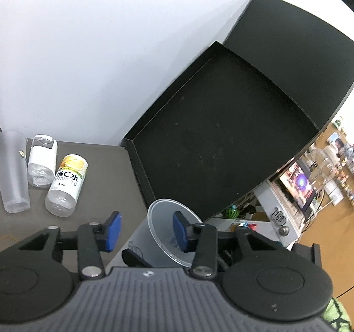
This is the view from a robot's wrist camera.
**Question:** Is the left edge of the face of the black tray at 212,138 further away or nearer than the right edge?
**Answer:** Further away.

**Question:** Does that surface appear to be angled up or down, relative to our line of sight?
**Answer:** Up.

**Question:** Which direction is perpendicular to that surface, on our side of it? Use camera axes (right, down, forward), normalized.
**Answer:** (-0.59, -0.16, -0.79)

